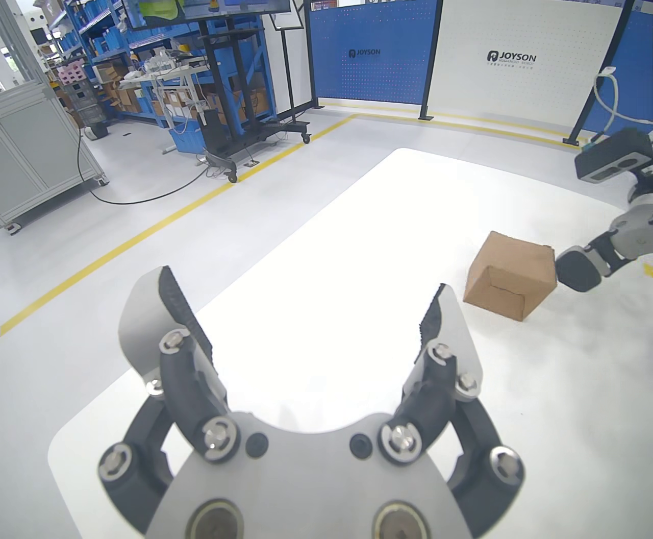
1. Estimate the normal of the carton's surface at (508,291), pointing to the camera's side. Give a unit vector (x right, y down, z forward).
[-0.47, 0.64, -0.61]
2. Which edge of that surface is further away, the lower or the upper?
Lower.
